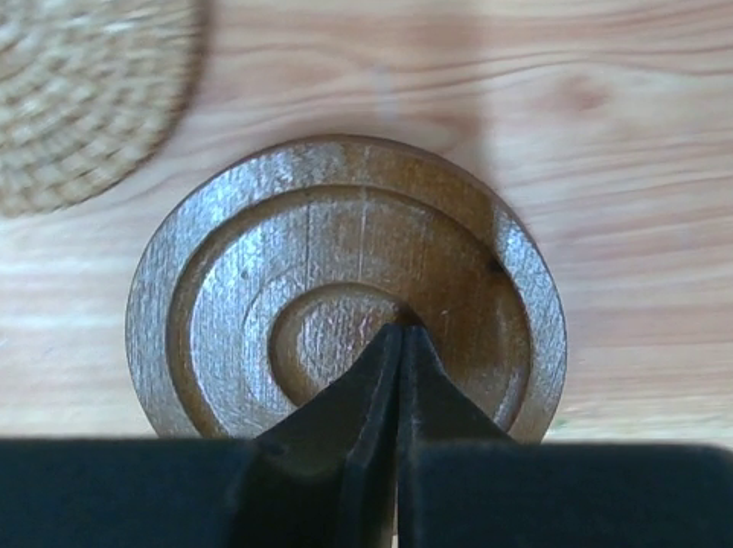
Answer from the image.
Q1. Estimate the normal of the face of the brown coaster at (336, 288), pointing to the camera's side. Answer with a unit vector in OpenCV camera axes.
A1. (-0.11, 0.29, -0.95)

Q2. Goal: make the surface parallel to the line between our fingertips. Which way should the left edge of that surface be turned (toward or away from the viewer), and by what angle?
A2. Turn it 1 deg toward the viewer

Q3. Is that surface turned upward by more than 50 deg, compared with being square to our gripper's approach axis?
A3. No

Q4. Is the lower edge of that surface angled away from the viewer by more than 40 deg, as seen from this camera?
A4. No

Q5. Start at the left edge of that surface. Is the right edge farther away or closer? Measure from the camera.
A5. Closer

